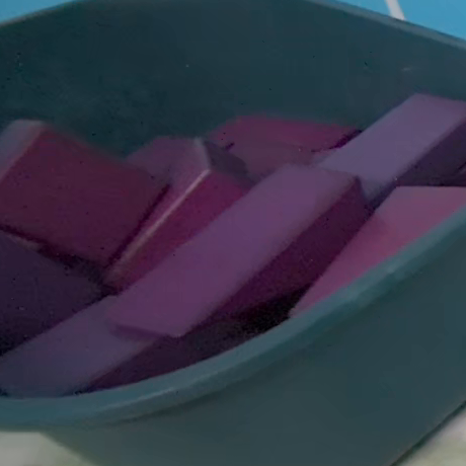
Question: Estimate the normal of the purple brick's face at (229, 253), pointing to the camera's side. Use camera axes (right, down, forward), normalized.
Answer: (-0.48, -0.71, -0.52)

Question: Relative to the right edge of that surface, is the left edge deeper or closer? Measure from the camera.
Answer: deeper

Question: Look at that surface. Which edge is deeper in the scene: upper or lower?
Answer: the upper edge

